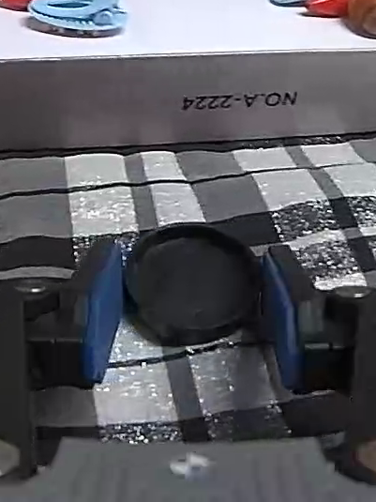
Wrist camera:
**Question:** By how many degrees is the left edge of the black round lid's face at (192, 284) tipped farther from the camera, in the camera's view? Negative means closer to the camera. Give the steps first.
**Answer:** Normal (right, down, forward): x=-0.01, y=-0.52, z=-0.85
Result: 0

